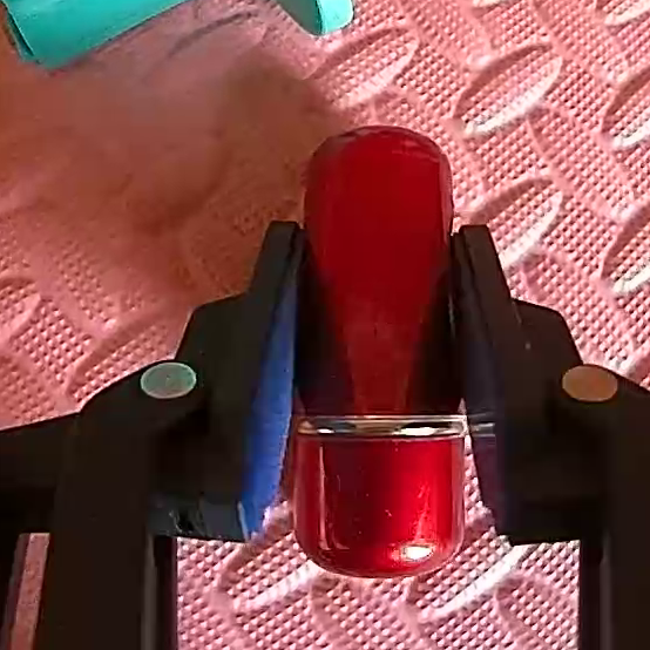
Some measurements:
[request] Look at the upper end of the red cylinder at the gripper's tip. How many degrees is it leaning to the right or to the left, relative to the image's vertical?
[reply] 1° to the right
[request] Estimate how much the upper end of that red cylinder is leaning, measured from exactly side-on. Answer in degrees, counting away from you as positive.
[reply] 6
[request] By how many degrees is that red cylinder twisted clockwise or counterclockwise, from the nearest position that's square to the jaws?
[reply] 1° clockwise
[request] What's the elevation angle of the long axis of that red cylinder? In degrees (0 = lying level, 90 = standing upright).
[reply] 1°
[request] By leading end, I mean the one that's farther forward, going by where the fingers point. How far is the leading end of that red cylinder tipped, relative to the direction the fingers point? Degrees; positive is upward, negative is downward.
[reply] 46
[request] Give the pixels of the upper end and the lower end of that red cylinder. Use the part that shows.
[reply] (379, 128) and (373, 577)
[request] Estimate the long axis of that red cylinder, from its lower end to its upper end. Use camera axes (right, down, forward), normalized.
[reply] x=0.04, y=-0.99, z=0.13
